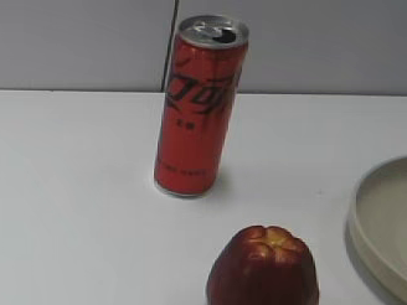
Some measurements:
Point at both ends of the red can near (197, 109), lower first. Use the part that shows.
(181, 195) and (215, 15)
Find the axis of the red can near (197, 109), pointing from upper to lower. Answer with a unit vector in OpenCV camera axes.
x=-0.14, y=0.82, z=0.55
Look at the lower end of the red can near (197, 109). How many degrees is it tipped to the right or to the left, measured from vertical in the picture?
11 degrees to the left
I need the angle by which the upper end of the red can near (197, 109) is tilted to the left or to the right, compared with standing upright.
1 degree to the left
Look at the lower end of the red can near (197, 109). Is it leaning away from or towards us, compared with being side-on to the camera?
away from us
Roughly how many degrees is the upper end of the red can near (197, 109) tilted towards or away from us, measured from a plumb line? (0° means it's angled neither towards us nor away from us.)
0 degrees
